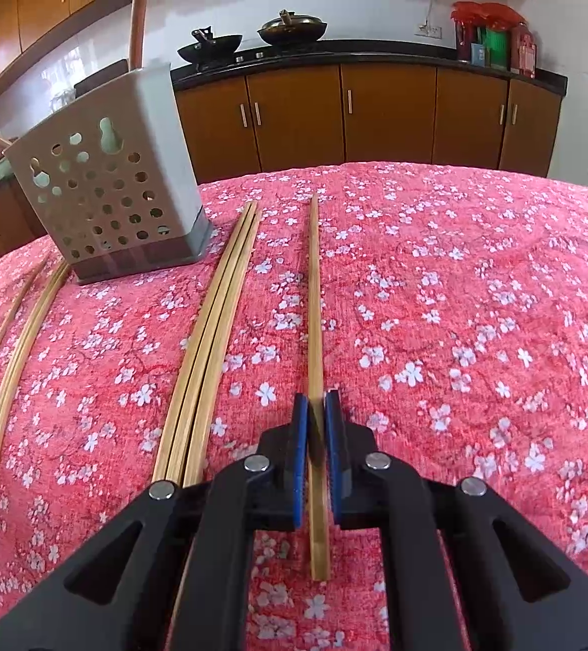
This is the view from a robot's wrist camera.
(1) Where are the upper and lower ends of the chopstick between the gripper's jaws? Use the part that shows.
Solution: <313, 193> and <318, 581>
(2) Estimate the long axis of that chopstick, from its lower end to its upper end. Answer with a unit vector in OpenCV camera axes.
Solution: [0.03, -0.76, 0.65]
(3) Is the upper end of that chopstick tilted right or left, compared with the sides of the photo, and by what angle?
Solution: 1 deg left
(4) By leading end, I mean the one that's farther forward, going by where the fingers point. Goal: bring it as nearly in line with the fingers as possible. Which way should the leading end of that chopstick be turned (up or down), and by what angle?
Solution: turn it 35 deg down
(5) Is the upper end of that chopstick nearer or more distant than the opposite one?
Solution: more distant
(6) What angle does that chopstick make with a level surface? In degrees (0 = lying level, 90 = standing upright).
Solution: 0 deg
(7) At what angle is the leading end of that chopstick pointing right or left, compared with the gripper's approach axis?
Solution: 1 deg left
